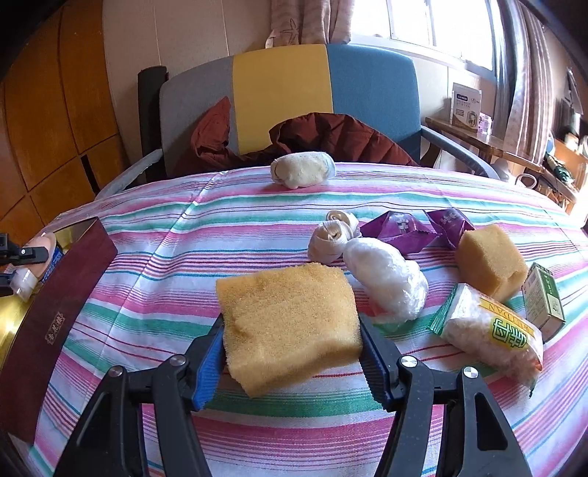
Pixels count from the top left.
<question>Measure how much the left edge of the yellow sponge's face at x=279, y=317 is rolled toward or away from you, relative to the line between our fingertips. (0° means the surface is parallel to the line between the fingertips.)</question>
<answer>Away from me by 5 degrees</answer>
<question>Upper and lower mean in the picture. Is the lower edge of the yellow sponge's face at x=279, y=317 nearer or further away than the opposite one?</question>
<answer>Nearer</answer>
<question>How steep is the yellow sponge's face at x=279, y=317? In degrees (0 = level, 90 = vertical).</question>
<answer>1 degree</answer>
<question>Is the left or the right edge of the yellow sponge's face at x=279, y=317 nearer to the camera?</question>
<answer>The right edge</answer>
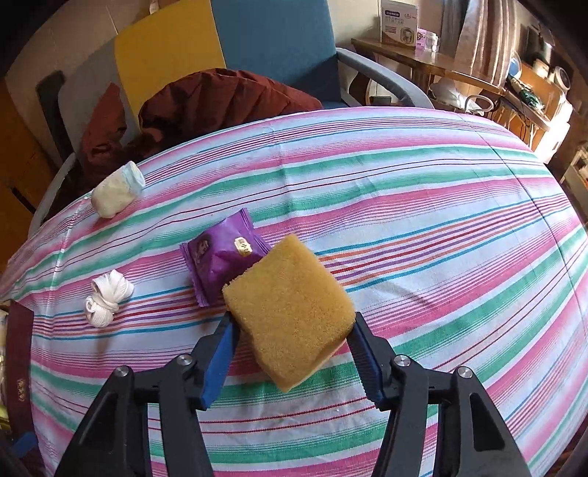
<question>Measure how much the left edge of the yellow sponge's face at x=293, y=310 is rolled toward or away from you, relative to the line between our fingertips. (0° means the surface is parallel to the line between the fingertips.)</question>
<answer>Away from me by 3 degrees</answer>
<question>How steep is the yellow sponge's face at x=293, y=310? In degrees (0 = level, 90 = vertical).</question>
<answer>4 degrees</answer>
